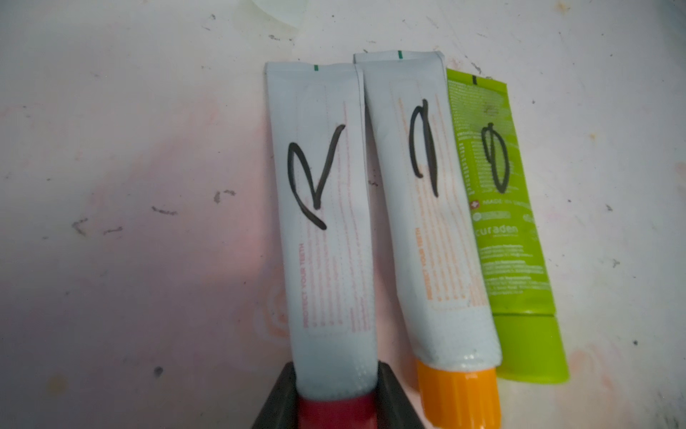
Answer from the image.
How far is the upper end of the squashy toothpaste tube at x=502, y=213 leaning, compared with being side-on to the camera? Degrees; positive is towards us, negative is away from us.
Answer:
-27
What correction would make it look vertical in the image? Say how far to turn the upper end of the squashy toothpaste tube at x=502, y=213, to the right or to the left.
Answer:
turn it 11 degrees right
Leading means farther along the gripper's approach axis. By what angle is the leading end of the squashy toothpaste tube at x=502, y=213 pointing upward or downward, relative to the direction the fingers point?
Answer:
42 degrees up
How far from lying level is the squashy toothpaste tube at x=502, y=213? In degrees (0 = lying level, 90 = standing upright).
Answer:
8 degrees
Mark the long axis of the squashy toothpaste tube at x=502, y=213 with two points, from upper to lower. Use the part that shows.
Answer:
x=470, y=58 and x=535, y=383
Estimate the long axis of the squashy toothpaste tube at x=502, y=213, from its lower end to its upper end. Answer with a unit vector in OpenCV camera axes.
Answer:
(0.04, -0.91, 0.41)
